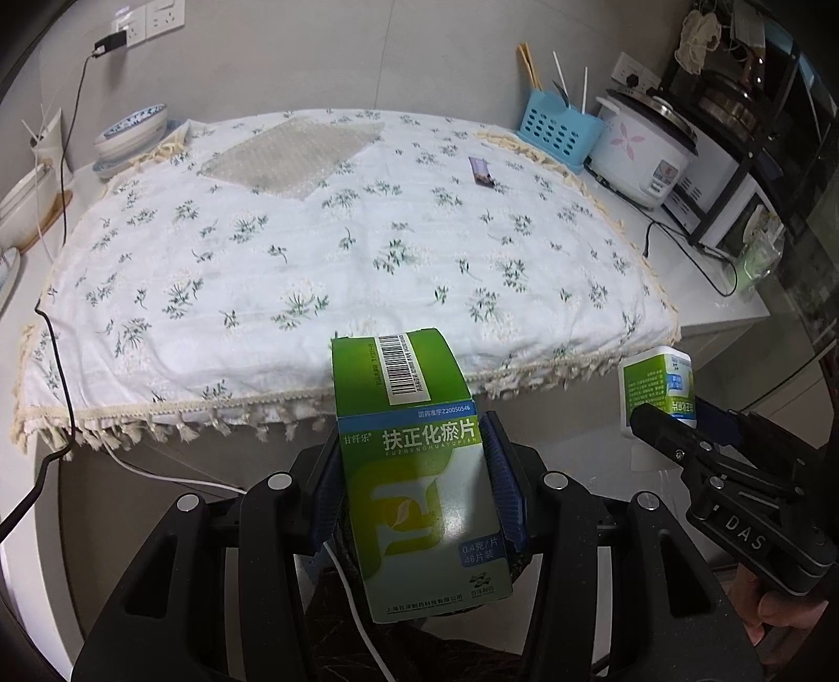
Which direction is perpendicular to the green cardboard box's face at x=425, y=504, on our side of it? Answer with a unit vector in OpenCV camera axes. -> (0.11, -0.48, -0.87)
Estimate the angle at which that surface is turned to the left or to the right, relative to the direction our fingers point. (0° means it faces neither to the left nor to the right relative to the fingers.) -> 7 degrees right
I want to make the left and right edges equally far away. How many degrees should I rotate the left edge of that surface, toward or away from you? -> Turn it 7 degrees away from me
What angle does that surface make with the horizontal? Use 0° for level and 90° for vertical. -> 6 degrees
